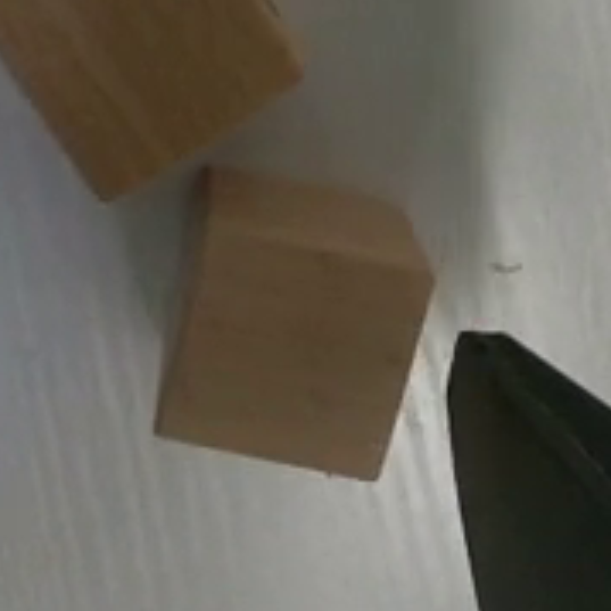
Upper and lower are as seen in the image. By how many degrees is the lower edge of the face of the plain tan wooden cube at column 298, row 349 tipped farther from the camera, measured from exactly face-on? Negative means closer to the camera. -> 21
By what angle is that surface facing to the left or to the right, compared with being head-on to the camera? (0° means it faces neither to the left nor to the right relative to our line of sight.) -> 4 degrees to the right.
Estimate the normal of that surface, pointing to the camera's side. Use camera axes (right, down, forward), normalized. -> [0.08, 0.33, -0.94]
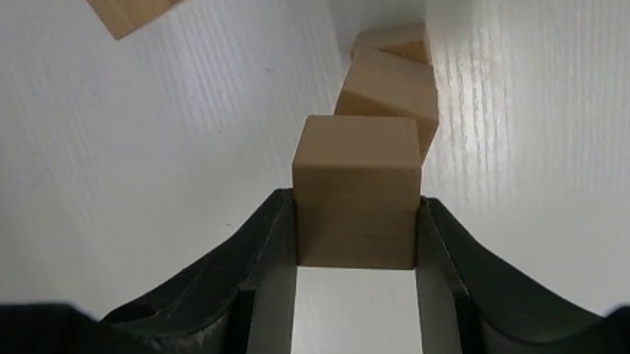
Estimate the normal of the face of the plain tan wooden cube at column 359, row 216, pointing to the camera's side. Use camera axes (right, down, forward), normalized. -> [-0.10, 0.50, -0.86]
